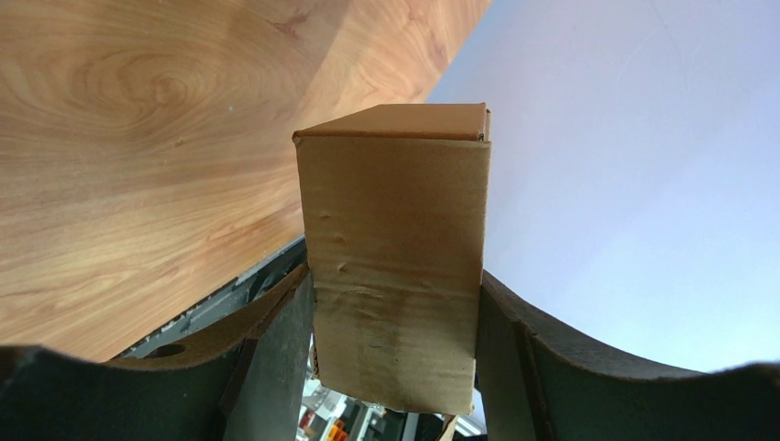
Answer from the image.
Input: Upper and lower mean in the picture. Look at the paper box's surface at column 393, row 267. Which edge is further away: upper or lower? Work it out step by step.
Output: Normal (right, down, forward): [-0.24, 0.37, -0.89]
Result: the lower edge
